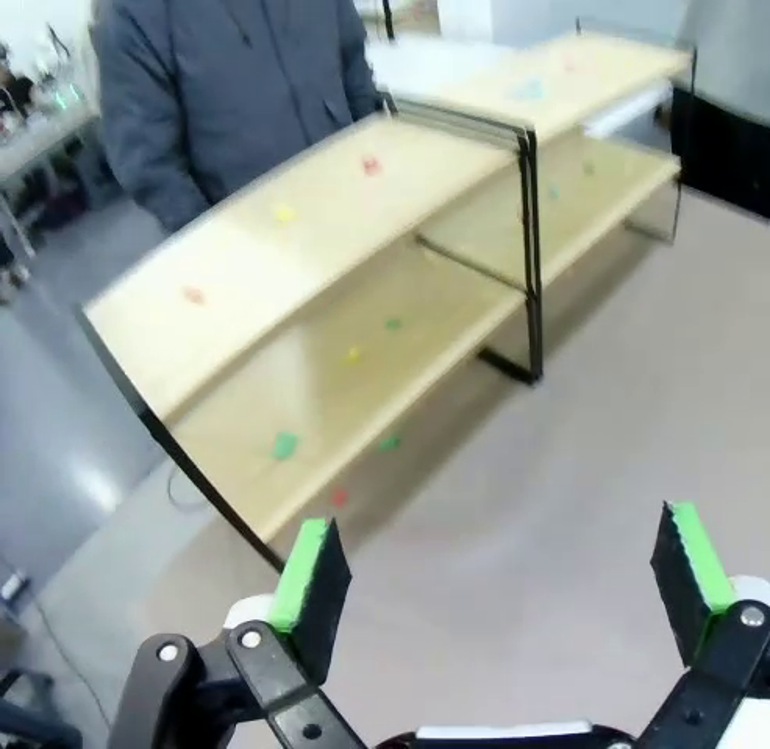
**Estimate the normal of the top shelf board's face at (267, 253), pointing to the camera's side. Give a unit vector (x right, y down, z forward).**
x=-0.22, y=-0.64, z=-0.74

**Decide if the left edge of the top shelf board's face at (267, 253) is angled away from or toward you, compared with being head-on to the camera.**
Away.

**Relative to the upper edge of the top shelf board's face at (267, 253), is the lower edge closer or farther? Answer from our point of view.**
Closer.

